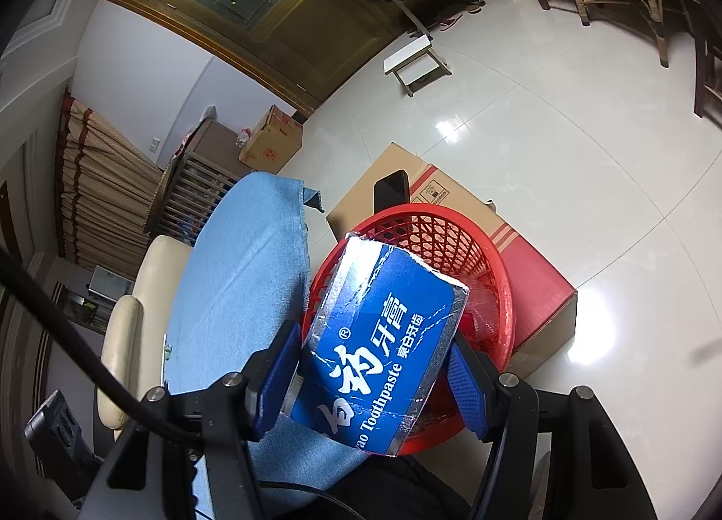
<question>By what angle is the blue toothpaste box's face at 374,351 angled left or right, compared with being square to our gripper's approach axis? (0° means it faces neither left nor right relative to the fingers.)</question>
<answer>Left by 7 degrees</answer>
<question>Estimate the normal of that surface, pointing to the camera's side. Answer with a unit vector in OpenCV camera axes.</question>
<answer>x=-0.12, y=-0.15, z=-0.98</answer>
